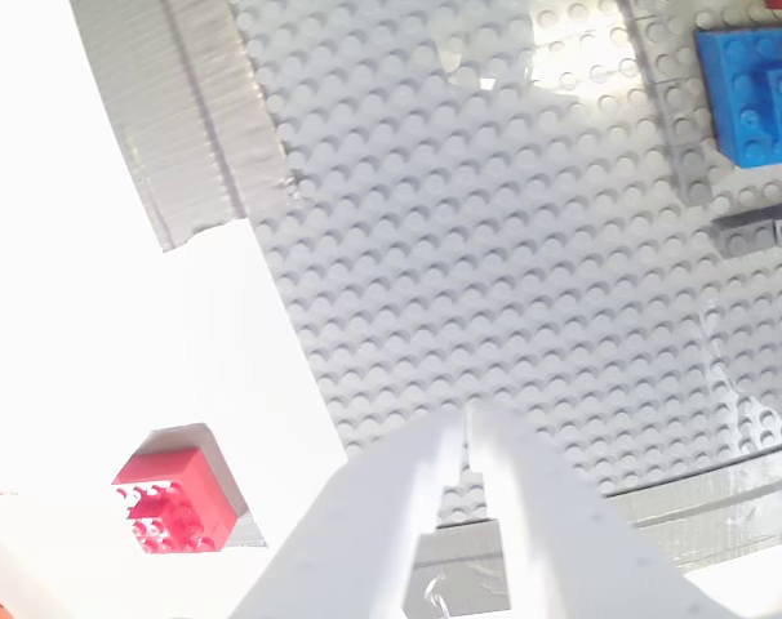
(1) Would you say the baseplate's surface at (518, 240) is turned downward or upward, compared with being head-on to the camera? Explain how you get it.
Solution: Normal (right, down, forward): (-0.15, 0.41, -0.90)
Result: down
